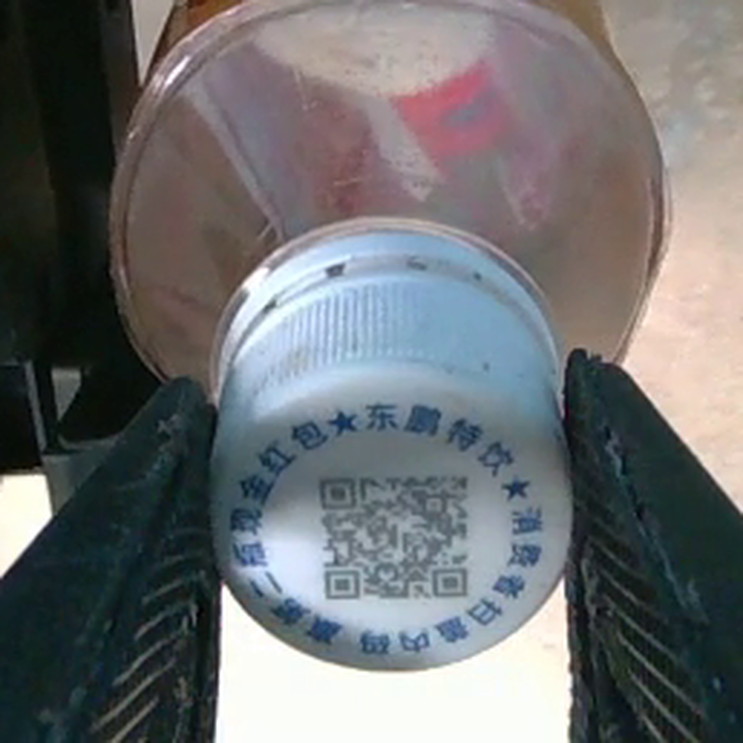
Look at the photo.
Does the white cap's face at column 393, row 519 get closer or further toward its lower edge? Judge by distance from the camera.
Further.
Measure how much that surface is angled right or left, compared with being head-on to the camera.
Right by 1°.
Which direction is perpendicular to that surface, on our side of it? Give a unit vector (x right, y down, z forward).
(0.00, 0.53, -0.85)
